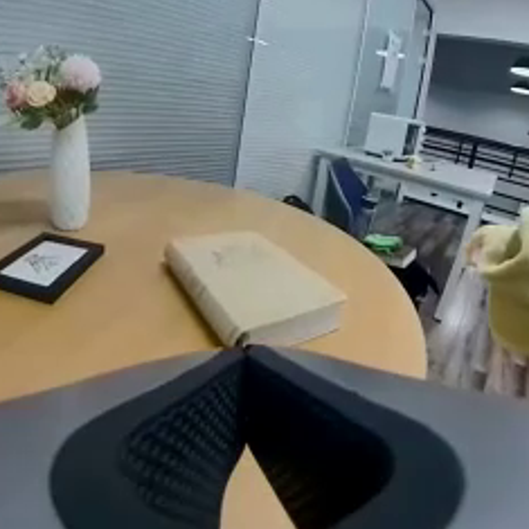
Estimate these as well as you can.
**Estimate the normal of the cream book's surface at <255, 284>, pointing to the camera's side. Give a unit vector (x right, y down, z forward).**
[0.13, -0.88, -0.46]

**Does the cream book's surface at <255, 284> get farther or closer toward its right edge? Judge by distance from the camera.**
Farther.

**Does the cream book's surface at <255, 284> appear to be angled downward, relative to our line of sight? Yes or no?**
No.

